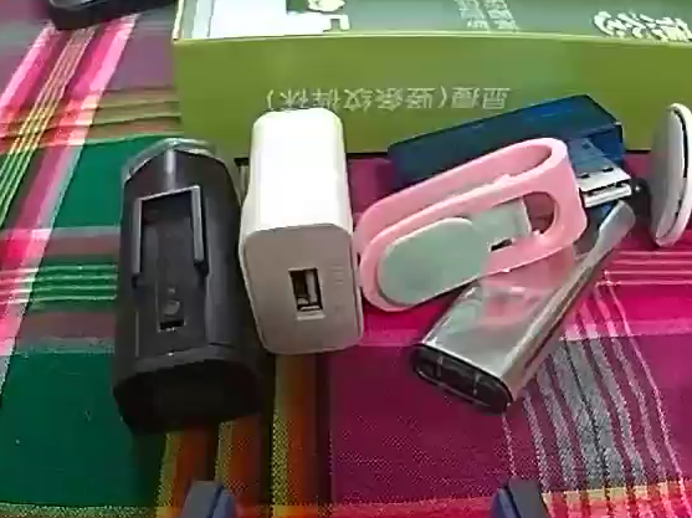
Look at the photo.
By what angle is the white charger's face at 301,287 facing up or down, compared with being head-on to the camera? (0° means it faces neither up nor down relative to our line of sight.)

Down by 41 degrees

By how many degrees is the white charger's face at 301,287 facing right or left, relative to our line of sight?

Right by 6 degrees

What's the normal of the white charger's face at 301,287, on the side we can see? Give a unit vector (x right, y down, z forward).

[0.12, 0.62, -0.78]

